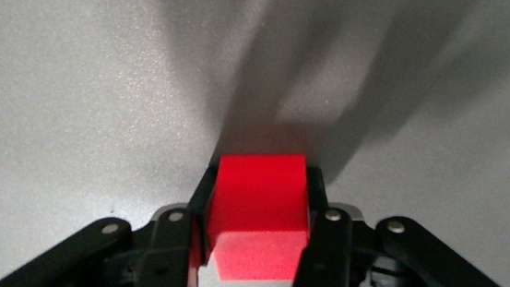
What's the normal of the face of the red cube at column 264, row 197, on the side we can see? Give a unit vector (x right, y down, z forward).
(-0.07, -0.66, -0.75)
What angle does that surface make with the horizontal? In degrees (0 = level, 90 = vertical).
87 deg
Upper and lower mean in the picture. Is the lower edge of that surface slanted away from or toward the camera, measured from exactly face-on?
toward
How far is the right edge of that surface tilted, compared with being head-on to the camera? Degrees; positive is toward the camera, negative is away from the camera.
3
